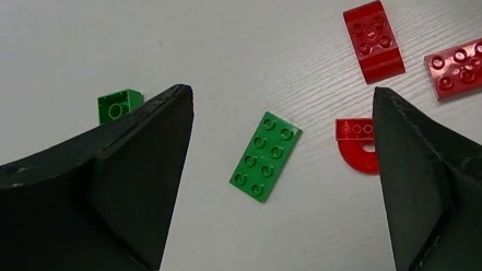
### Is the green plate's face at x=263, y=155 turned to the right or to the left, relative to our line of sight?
left

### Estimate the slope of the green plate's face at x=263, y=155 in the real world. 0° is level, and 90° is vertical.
3°

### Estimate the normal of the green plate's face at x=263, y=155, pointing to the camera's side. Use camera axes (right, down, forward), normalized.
[-0.33, -0.04, -0.94]

